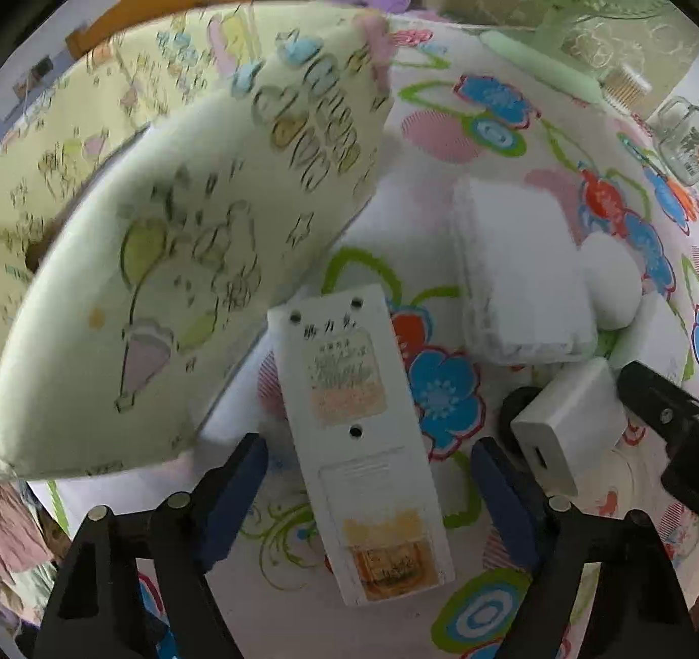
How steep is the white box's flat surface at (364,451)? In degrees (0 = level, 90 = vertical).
0 deg
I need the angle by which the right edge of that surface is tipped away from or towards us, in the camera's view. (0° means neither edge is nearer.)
3 deg away
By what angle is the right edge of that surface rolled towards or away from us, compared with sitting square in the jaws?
3 deg away
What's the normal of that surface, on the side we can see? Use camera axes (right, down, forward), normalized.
x=0.00, y=-0.27, z=-0.96
